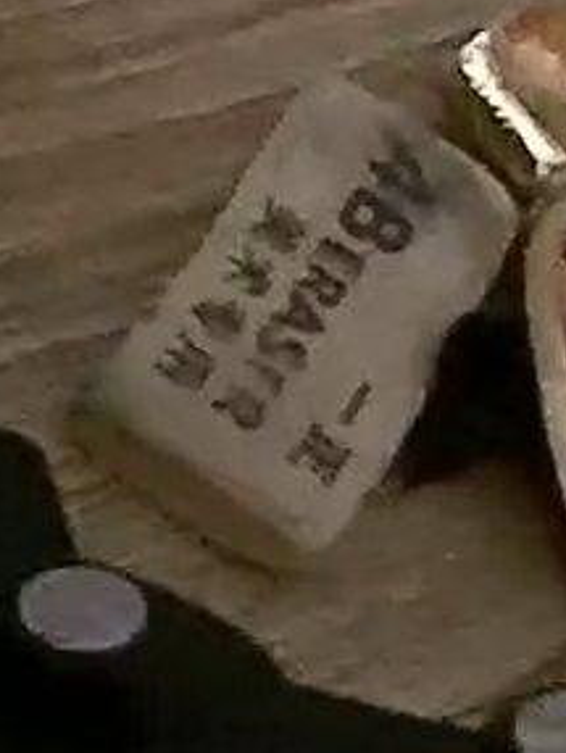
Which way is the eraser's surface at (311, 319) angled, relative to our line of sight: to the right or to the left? Right
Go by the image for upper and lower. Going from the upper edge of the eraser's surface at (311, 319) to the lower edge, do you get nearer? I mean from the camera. Yes
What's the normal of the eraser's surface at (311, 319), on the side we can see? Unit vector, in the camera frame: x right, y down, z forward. (0.31, -0.38, -0.87)
